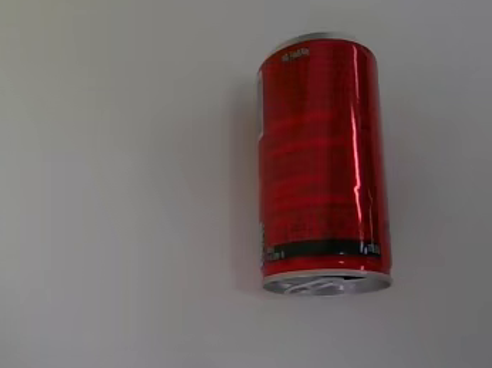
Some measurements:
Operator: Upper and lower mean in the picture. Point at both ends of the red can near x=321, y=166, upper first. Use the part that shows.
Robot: x=318, y=33 and x=323, y=293
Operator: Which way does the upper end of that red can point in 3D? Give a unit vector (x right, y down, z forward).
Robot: (0.01, -0.94, 0.35)
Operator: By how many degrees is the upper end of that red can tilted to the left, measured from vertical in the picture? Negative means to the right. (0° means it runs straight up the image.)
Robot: 1
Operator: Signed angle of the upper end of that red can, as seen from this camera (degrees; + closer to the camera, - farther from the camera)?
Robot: -23
